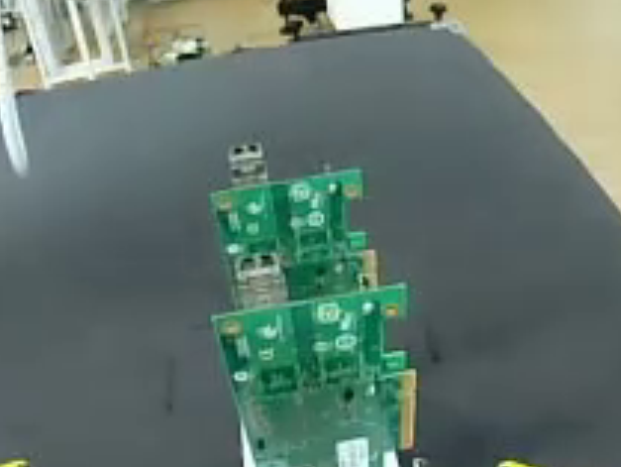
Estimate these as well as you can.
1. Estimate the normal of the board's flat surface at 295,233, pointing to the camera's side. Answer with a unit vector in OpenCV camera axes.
[0.12, 0.59, -0.80]
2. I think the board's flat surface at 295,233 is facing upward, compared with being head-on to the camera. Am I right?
No
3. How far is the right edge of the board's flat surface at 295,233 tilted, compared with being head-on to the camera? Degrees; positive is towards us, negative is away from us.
-7
